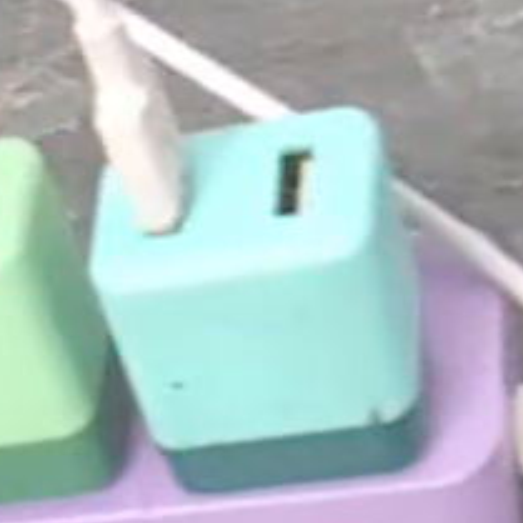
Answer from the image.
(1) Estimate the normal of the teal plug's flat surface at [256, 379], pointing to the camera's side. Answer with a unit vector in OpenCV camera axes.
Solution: x=-0.07, y=0.69, z=-0.72
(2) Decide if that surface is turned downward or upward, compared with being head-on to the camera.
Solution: down
